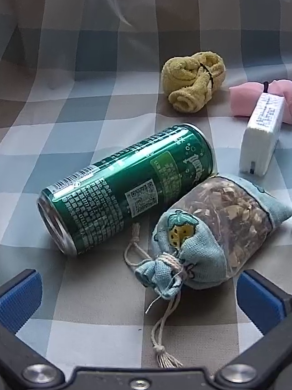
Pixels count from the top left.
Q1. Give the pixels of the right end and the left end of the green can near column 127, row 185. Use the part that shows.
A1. column 207, row 139 and column 48, row 231

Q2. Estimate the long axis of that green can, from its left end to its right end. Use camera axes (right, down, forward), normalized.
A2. x=0.79, y=-0.48, z=0.40

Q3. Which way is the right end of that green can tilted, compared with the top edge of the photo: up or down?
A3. up

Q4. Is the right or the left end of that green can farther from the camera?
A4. right

